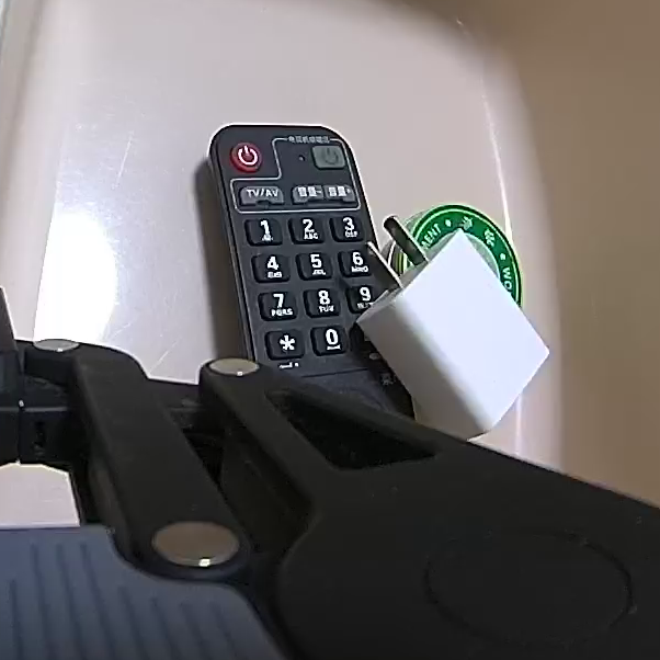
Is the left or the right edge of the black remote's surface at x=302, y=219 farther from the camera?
The right edge

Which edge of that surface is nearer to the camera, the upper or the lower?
The lower edge

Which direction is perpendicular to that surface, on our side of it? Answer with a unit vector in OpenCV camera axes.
(0.39, -0.33, -0.86)

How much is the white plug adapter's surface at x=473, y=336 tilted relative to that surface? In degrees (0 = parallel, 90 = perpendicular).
8°

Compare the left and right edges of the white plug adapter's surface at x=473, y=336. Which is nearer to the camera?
The left edge

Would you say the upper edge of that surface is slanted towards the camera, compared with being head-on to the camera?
No

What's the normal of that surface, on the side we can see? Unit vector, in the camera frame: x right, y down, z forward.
(0.43, -0.21, -0.88)

